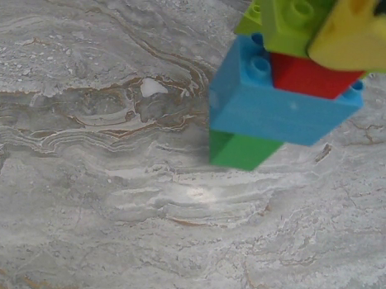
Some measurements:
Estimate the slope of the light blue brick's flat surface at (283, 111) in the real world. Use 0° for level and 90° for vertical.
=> 90 degrees
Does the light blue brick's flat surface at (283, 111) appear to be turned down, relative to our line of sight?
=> yep
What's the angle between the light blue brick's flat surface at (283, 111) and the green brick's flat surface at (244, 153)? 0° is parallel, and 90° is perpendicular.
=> 5 degrees
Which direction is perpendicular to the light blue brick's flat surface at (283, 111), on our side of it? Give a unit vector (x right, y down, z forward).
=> x=-0.08, y=0.83, z=-0.56
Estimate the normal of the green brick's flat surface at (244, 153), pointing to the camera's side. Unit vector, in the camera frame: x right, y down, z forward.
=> x=-0.09, y=0.87, z=-0.49
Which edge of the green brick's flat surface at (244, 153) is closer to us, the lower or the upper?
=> upper
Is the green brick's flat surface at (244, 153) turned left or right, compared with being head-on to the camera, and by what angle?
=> left by 4 degrees
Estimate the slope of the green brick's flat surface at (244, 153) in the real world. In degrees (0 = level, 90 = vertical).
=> 85 degrees
